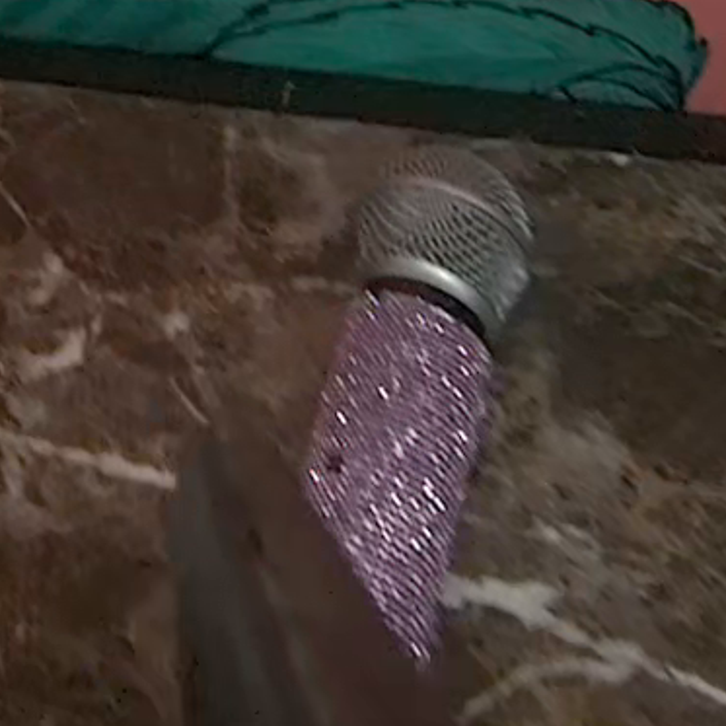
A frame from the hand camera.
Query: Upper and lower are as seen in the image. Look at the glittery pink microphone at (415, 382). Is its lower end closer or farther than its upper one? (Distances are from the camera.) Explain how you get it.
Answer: Ends: lower (368, 637); upper (457, 149)
Axis, upper to lower (right, down, forward): (-0.25, 0.85, -0.47)
Result: closer
